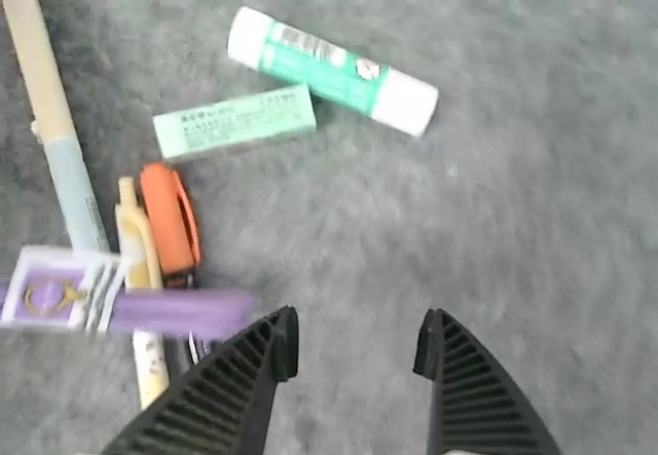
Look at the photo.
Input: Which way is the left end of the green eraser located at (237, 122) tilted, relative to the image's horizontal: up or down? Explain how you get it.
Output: Ends: left (157, 139); right (312, 106)
Result: Down
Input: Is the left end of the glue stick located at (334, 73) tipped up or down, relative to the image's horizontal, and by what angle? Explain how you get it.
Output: Ends: left (231, 27); right (430, 116)
Result: Up by 24°
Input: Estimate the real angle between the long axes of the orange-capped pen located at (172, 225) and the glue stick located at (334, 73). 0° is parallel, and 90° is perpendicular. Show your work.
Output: Ends: upper (157, 162); lower (187, 287)
Axis, lower to upper (right, down, forward): [-0.23, -0.97, 0.07]
Other ends: right (430, 116); left (231, 27)
Other axis, left to right: [0.92, 0.39, 0.01]
Result: 54°
